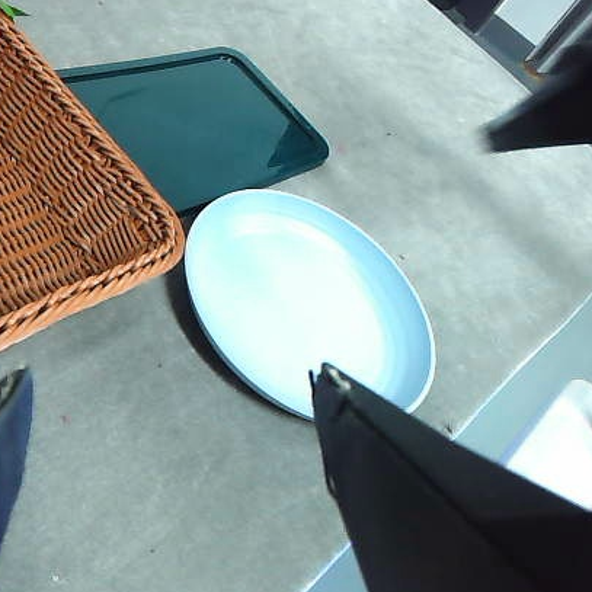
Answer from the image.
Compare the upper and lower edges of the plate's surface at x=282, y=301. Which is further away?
The upper edge.
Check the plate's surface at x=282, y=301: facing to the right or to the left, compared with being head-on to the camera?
To the right.
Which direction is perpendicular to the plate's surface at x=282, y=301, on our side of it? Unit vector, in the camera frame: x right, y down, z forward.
(0.51, -0.55, -0.66)
